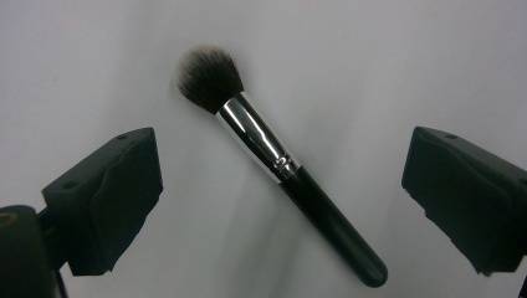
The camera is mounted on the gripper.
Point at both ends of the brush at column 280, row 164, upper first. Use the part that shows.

column 185, row 54 and column 383, row 284

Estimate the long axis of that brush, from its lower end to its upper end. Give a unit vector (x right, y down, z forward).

(-0.65, -0.76, -0.06)

